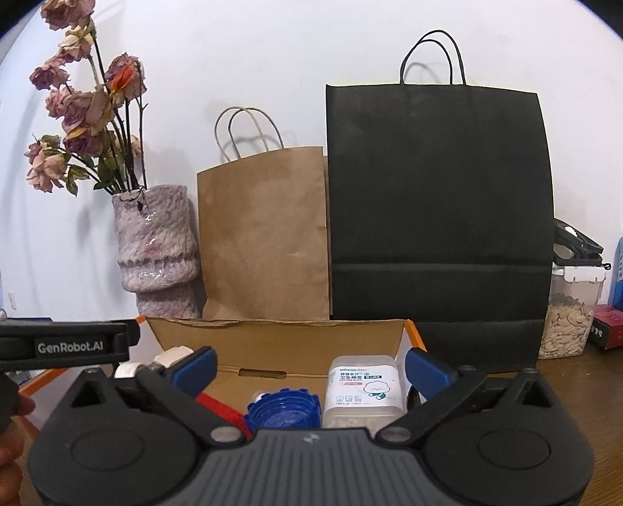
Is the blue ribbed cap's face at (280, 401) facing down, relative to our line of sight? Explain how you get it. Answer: Normal (right, down, forward): [-0.08, -0.94, -0.35]
Result: Nope.
